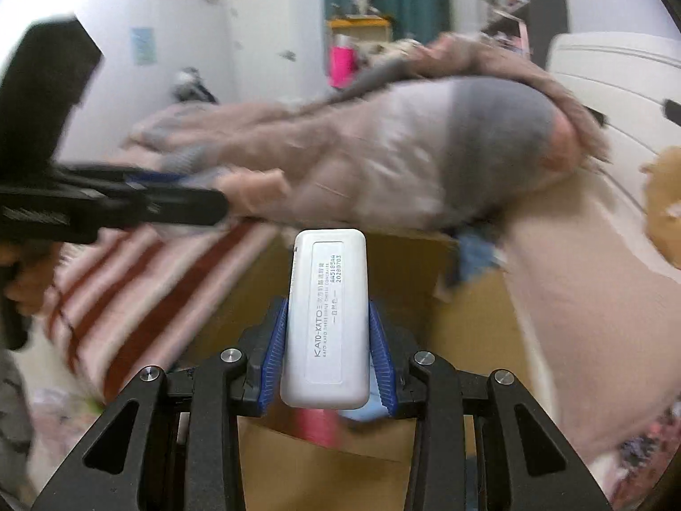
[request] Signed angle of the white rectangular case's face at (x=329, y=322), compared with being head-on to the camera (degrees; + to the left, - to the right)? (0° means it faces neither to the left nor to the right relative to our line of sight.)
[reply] 3
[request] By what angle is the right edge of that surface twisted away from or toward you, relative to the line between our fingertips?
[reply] toward me by 4 degrees
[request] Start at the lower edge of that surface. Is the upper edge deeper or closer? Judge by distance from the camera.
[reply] deeper
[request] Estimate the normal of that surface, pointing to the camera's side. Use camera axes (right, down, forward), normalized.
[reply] [-0.01, -0.51, -0.86]
